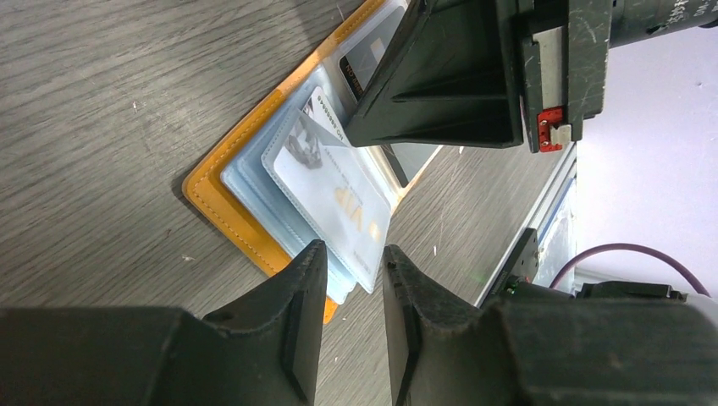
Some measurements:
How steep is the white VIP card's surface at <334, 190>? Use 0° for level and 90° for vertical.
14°.

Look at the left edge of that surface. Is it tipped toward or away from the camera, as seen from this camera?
Toward.

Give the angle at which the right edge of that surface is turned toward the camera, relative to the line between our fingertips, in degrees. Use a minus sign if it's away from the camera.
-55

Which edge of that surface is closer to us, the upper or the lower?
Lower.

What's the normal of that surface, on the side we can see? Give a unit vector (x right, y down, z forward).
[0.82, -0.07, -0.57]

